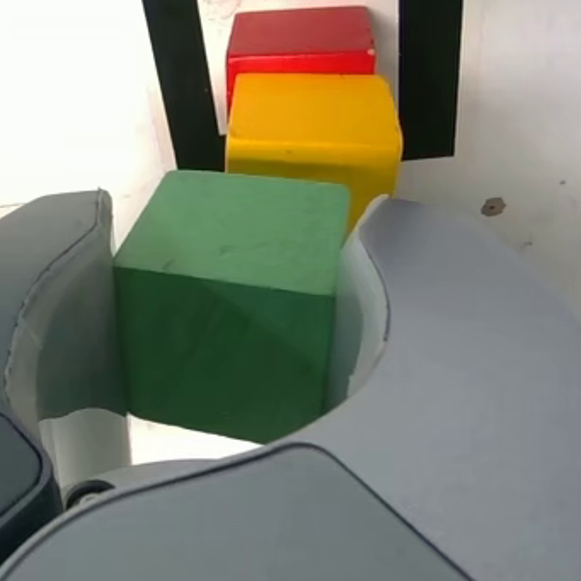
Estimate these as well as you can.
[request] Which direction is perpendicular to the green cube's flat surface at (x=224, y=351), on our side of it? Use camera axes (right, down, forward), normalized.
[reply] (-0.09, 0.46, -0.88)
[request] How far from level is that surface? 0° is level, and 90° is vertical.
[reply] 13 deg
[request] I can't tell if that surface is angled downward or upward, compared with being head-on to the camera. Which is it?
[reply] downward
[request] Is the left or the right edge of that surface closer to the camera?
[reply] the right edge
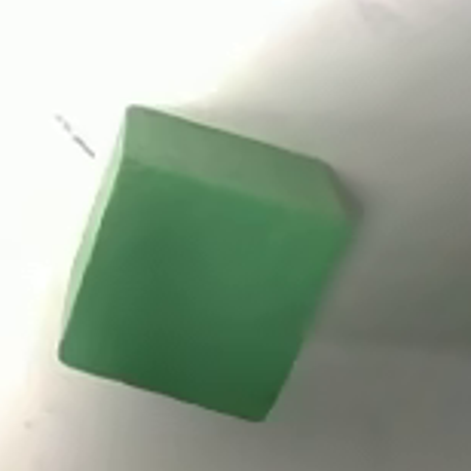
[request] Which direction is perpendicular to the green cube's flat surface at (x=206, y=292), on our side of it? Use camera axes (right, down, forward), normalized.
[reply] (0.09, 0.34, -0.94)
